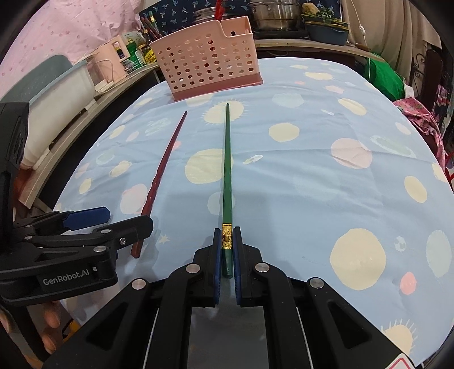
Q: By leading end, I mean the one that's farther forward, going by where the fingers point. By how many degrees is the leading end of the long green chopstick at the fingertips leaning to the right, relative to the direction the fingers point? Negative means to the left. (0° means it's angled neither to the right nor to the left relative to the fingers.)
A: 0
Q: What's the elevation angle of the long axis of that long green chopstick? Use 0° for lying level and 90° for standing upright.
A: 2°
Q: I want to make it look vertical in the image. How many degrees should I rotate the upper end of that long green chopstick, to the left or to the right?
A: 0°
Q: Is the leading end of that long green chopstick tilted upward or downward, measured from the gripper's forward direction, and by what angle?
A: 37° upward
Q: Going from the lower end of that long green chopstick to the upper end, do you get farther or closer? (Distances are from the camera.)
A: farther
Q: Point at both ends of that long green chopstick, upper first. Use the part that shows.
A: 227,103 and 227,278
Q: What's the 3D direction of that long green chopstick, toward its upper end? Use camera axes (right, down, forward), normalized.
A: x=0.00, y=-0.76, z=0.65
